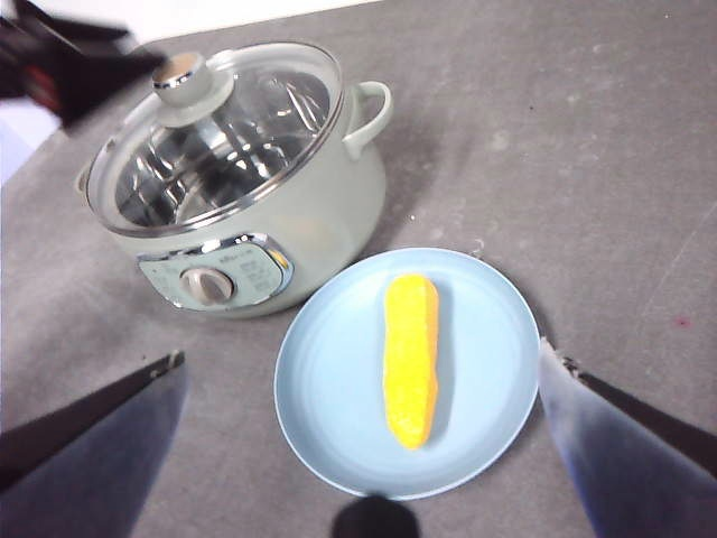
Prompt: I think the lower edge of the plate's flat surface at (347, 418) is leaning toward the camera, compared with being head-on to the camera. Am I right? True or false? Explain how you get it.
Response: Normal (right, down, forward): (-0.31, -0.60, -0.74)
Result: true

